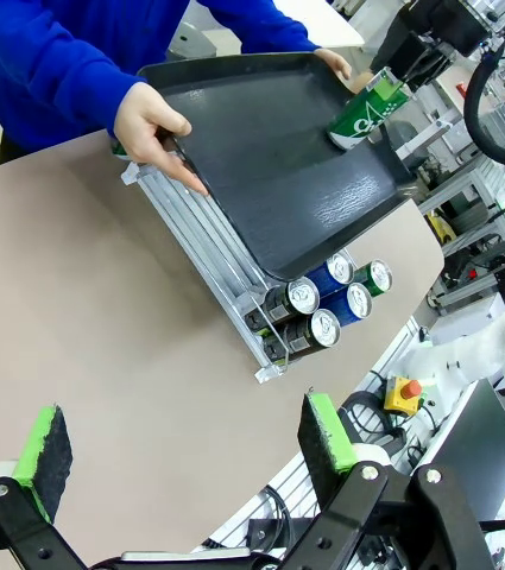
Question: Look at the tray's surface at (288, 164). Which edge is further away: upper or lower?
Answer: Upper

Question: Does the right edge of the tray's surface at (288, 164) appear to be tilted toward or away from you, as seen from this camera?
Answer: Away

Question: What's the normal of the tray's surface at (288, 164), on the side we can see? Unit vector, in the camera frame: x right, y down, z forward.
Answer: (0.54, -0.29, -0.79)

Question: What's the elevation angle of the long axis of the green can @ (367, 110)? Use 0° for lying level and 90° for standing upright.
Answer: 85 degrees

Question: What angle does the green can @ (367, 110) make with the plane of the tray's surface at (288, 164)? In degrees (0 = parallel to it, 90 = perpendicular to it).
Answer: 84 degrees

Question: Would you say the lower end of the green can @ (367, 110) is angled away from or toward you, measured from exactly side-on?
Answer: Away

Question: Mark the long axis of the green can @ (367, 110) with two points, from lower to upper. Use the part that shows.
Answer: (335, 143) and (398, 78)

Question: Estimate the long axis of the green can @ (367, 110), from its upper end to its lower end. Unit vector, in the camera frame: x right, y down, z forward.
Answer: (-0.46, 0.33, 0.82)

